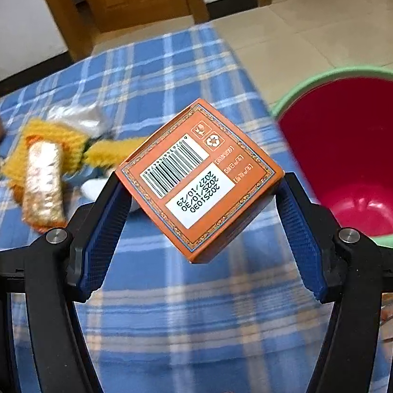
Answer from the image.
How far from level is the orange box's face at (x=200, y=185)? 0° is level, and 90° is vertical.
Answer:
29°.
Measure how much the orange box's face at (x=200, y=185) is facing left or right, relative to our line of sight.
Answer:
0°.
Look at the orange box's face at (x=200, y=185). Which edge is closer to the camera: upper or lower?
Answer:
The lower edge.
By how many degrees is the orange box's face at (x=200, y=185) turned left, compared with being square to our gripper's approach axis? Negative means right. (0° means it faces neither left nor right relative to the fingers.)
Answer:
-1
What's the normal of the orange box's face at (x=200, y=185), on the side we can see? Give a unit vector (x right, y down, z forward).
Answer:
(-0.01, -0.14, -0.99)
